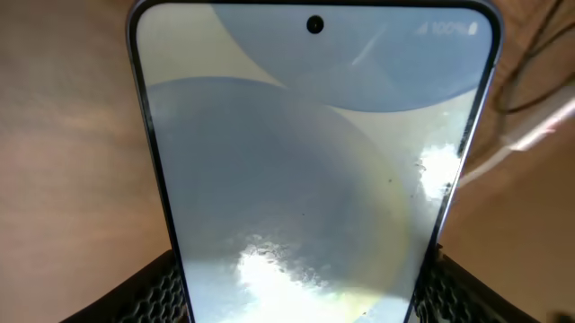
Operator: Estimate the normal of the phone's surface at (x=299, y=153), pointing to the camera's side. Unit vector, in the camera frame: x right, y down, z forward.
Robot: [-0.01, 0.44, -0.90]
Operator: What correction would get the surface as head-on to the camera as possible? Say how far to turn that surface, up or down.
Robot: turn it 25° up
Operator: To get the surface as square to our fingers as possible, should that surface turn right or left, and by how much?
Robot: 0°
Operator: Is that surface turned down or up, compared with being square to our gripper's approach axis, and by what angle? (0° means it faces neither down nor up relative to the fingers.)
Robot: 0°
